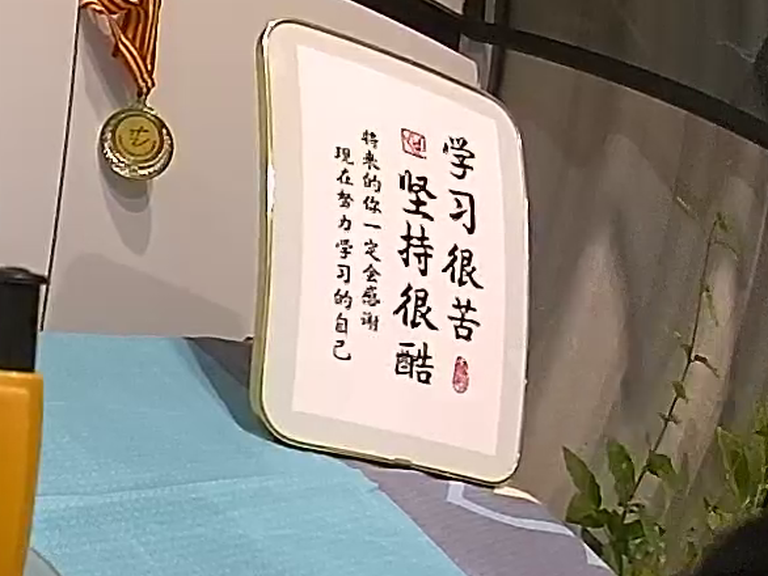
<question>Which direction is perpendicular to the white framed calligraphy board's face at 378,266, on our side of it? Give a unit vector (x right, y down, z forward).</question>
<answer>x=0.55, y=-0.14, z=-0.82</answer>
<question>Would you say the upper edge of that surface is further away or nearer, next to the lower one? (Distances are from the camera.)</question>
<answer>Further away</answer>
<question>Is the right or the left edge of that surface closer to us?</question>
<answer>Left</answer>
